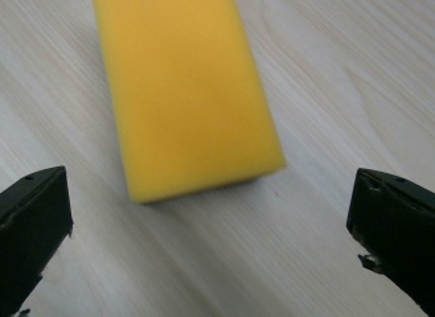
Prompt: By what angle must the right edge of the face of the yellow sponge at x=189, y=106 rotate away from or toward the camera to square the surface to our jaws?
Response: Turn it toward the camera by 2°

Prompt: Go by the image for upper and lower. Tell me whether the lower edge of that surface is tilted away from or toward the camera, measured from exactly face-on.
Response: Toward

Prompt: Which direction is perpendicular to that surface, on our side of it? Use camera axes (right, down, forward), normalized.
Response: (0.16, -0.17, -0.97)

